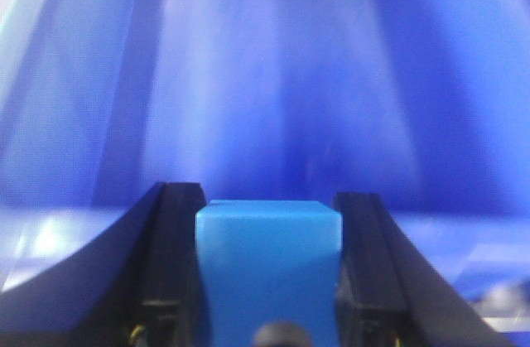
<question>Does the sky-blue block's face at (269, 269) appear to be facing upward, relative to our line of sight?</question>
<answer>no</answer>
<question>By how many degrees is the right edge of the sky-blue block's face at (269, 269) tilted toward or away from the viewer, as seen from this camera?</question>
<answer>away from the viewer by 3 degrees</answer>
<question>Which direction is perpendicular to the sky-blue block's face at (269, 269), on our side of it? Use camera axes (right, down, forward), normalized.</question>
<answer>(0.04, 0.10, -0.99)</answer>
